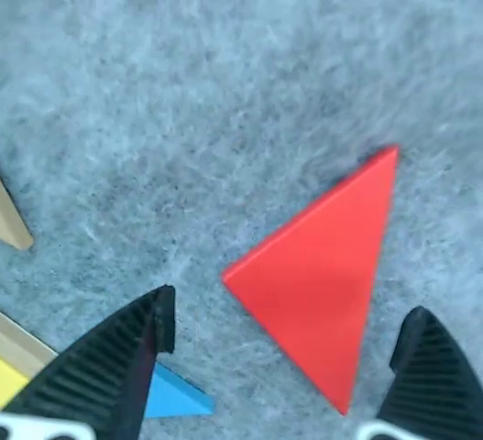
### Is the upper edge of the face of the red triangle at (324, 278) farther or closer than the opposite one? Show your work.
Normal (right, down, forward): [-0.05, 0.30, -0.95]
Result: Closer.

